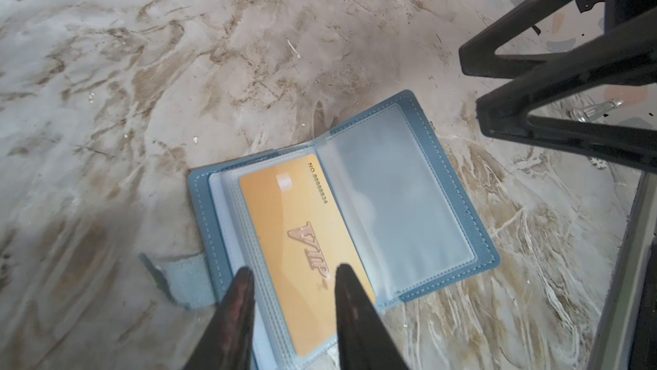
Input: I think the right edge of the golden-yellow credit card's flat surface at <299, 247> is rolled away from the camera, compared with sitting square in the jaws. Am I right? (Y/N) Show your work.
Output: Normal (right, down, forward): x=0.51, y=-0.29, z=-0.81
Line between the fingertips: x=0.99, y=-0.02, z=0.12
Result: Y
